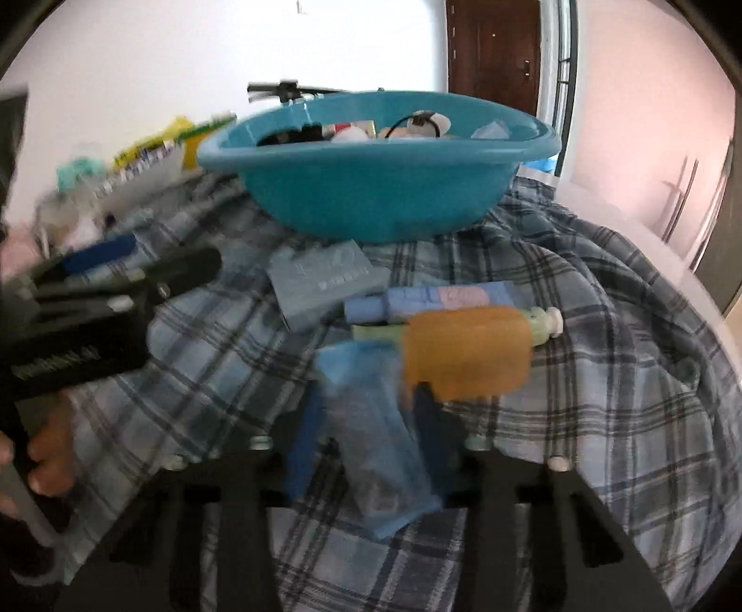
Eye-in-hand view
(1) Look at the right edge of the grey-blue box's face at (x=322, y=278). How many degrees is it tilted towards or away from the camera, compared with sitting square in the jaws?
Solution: Towards by 1°
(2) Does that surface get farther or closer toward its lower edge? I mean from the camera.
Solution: Closer
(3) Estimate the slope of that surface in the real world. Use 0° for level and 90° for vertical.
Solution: 4°
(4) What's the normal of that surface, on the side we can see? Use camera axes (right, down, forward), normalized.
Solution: x=0.01, y=-0.62, z=-0.78
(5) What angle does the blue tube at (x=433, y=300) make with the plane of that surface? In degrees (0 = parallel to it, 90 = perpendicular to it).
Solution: 1°
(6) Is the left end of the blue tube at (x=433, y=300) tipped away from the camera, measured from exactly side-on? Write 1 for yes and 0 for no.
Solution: 0
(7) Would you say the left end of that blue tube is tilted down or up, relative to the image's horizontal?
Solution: Down
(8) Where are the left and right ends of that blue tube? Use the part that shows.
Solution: (x=344, y=312) and (x=522, y=287)
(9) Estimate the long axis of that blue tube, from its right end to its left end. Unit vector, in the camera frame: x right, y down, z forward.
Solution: x=-0.98, y=0.14, z=-0.13
